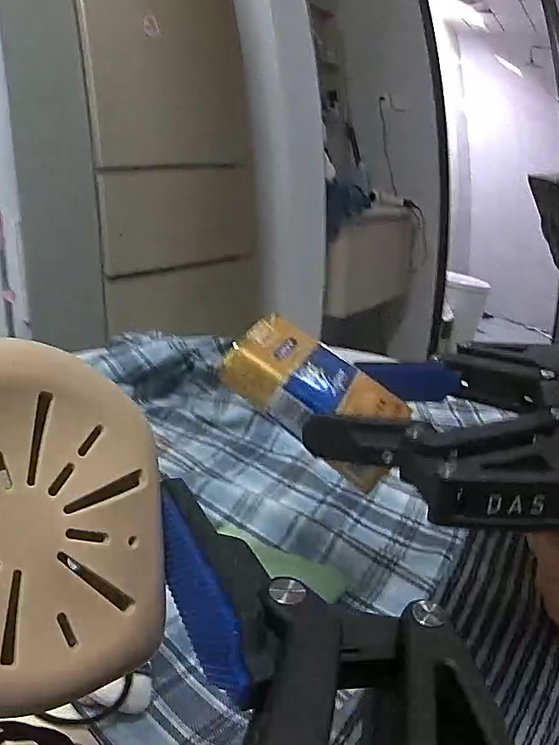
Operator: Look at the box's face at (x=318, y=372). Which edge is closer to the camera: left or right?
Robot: left
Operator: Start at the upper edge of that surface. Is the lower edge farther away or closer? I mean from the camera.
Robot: closer
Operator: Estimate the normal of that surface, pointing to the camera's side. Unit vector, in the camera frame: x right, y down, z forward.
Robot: [0.46, -0.71, -0.53]
